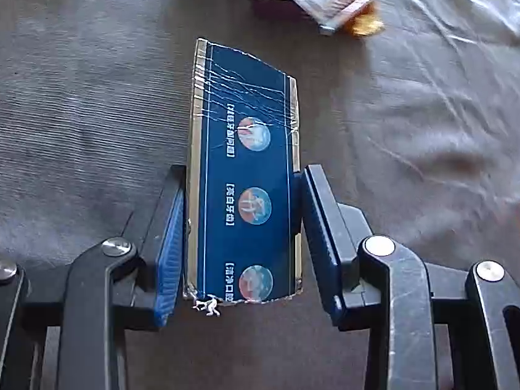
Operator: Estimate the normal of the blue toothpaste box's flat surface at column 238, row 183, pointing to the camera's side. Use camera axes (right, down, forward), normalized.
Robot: [0.42, -0.22, -0.88]
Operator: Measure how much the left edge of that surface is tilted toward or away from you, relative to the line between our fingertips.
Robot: toward me by 21 deg
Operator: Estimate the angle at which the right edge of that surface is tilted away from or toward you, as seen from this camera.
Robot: away from me by 23 deg
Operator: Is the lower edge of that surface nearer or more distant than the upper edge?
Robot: nearer
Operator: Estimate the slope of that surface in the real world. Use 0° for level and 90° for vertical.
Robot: 4 deg
